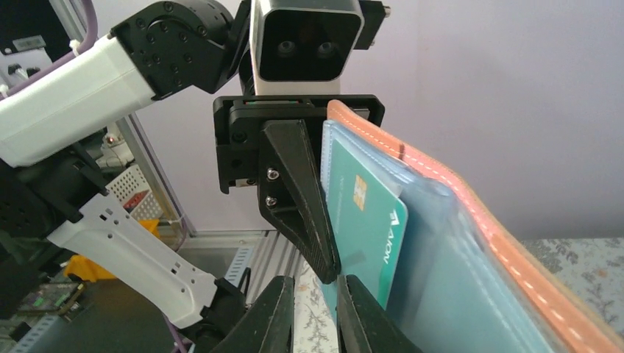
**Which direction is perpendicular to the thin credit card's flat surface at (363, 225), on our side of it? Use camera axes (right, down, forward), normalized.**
x=-0.94, y=0.11, z=-0.31

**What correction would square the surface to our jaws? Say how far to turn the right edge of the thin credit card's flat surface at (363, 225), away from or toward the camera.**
turn it away from the camera by 69 degrees

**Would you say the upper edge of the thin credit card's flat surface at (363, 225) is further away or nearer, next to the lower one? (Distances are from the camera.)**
nearer

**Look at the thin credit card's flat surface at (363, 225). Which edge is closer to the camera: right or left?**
the right edge

